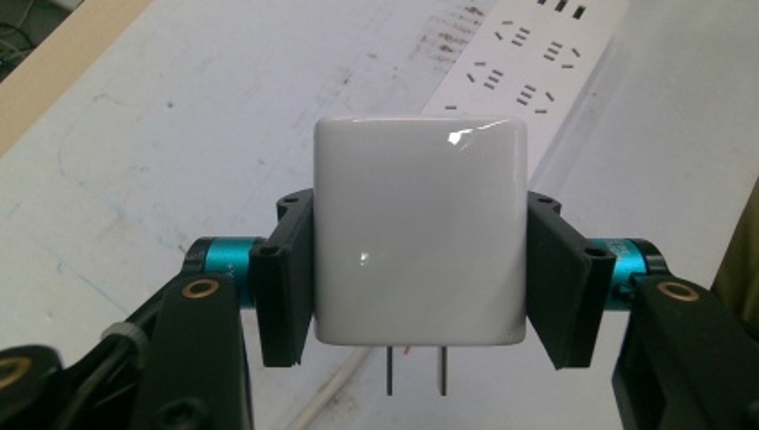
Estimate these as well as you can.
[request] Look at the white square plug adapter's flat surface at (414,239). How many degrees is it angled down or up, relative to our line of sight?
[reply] down by 6 degrees
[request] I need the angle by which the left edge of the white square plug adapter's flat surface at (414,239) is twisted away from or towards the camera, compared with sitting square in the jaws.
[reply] away by 2 degrees
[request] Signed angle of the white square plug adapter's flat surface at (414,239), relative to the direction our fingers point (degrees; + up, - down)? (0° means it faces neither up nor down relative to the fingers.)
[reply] 15
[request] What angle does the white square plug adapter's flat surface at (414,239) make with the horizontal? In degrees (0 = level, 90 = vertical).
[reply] 20 degrees
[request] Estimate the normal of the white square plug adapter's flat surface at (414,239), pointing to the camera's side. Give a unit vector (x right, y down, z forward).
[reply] x=-0.03, y=0.04, z=-1.00
